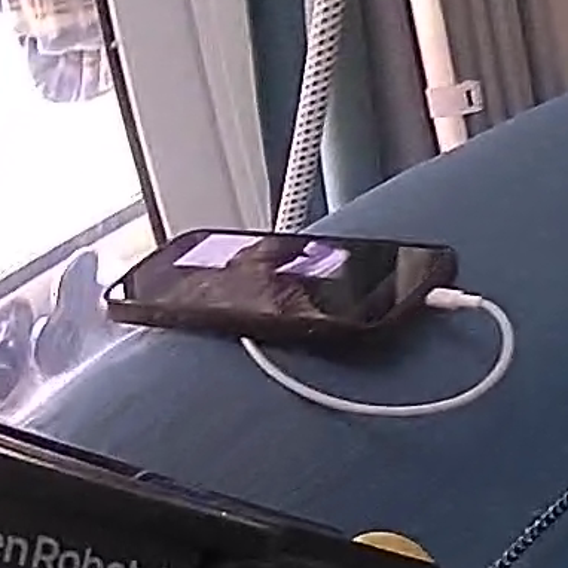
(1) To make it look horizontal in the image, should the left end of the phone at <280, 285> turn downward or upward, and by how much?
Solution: Turn it down by 1 deg
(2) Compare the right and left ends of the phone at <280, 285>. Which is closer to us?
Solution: Right
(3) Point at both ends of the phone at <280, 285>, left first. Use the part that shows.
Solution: <106, 283> and <456, 289>
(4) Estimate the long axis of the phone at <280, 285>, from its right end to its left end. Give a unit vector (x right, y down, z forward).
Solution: [-0.87, -0.03, 0.50]
